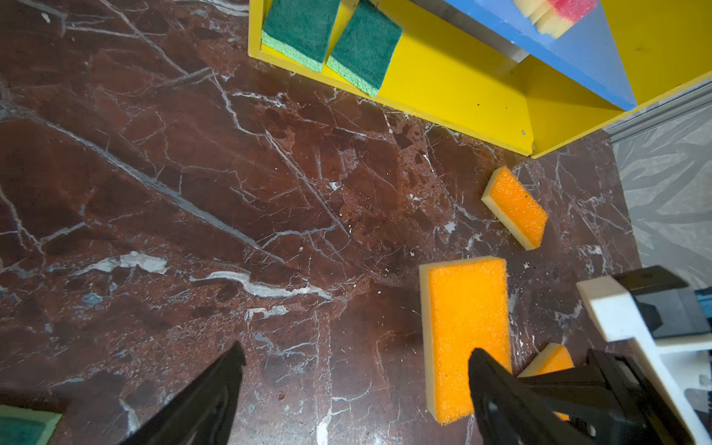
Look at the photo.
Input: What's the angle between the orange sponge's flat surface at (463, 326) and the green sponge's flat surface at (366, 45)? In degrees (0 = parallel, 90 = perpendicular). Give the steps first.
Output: Normal (right, down, forward): x=0.32, y=-0.02, z=-0.95
Other normal: x=0.42, y=-0.24, z=-0.88
Result: 15 degrees
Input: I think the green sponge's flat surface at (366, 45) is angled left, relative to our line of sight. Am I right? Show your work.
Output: Normal (right, down, forward): x=0.42, y=-0.24, z=-0.88
Result: No
